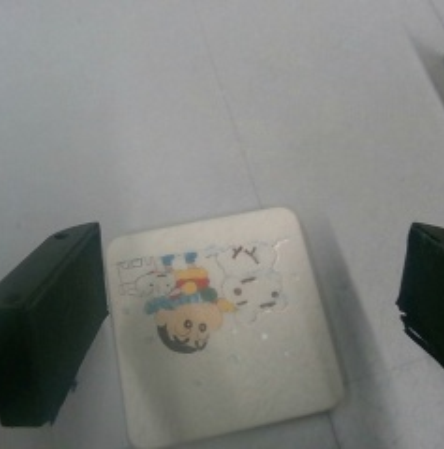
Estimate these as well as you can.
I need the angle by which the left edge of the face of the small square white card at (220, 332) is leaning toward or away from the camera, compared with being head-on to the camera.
1 deg toward
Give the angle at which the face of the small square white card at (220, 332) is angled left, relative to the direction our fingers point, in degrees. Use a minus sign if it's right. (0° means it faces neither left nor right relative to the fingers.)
0
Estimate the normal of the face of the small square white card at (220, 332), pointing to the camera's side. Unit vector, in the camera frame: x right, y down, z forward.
(0.02, -0.27, -0.96)
